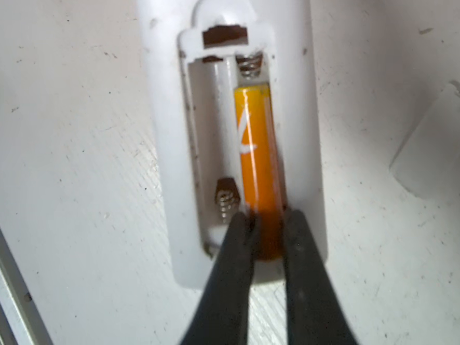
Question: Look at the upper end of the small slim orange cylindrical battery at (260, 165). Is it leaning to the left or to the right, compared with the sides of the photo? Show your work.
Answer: Ends: upper (248, 85); lower (273, 259)
Result: Left

